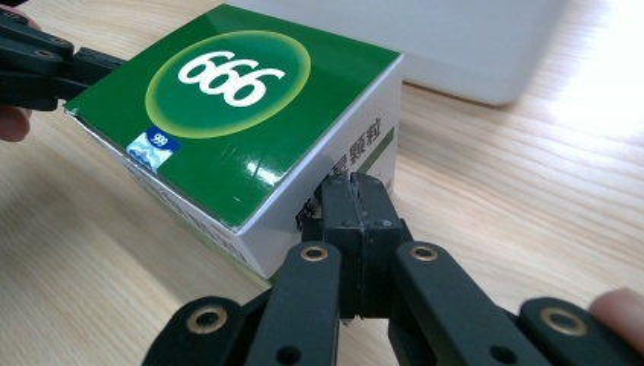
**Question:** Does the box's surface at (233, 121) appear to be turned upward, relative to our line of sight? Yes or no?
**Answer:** Yes

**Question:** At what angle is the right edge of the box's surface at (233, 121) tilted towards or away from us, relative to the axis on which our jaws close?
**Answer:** 6° towards

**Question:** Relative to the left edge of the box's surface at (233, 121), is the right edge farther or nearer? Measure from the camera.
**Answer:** Nearer

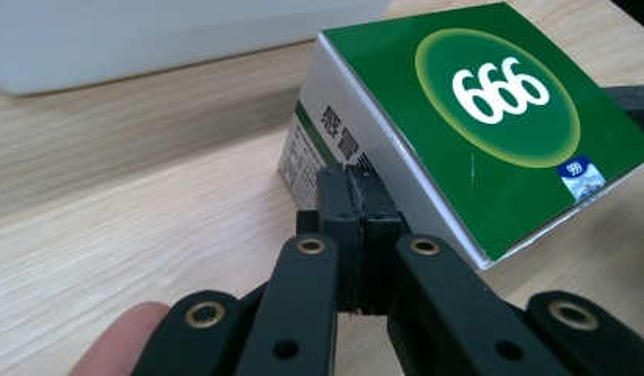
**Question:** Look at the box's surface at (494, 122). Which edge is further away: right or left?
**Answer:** Right

